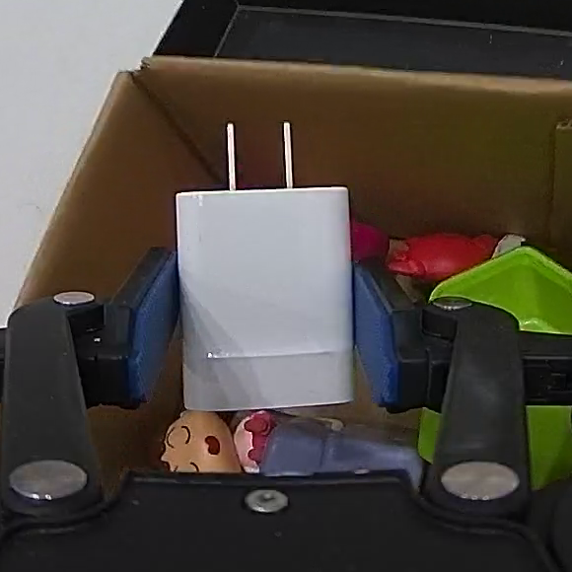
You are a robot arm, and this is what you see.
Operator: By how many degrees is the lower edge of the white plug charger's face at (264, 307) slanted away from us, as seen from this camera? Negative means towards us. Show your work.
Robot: Normal (right, down, forward): (0.01, 0.14, -0.99)
Result: 9
